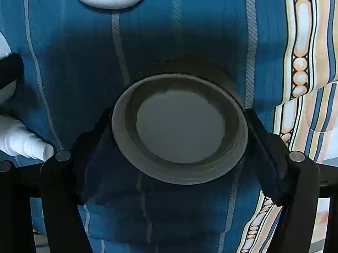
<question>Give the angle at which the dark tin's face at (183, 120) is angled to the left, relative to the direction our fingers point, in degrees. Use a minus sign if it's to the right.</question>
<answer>6</answer>
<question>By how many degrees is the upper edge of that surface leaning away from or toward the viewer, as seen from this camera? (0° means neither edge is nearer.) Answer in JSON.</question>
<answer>{"direction": "toward", "degrees": 27}</answer>
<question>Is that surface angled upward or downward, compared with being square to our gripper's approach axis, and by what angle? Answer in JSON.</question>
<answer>{"direction": "up", "degrees": 5}</answer>
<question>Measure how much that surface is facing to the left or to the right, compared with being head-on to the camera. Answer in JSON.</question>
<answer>{"direction": "left", "degrees": 5}</answer>
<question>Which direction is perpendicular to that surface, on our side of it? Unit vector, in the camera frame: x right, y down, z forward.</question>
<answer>[-0.14, 0.48, -0.86]</answer>
